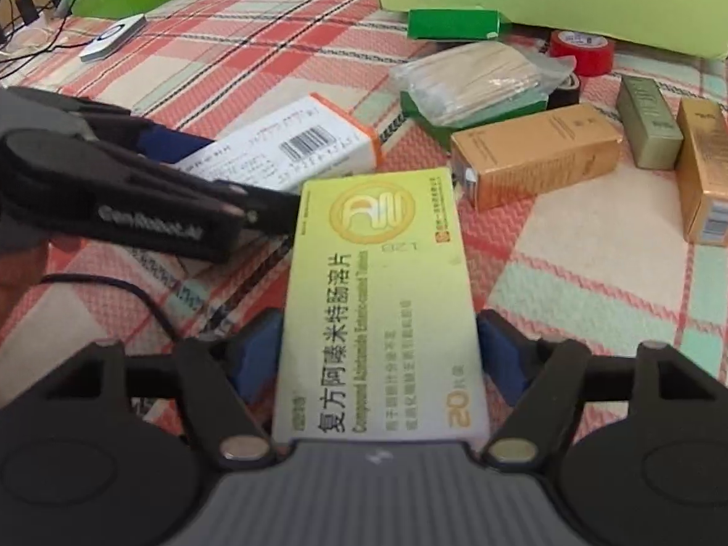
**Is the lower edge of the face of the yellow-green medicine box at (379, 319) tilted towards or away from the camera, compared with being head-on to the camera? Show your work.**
Normal (right, down, forward): (-0.12, -0.60, -0.79)
Result: Towards

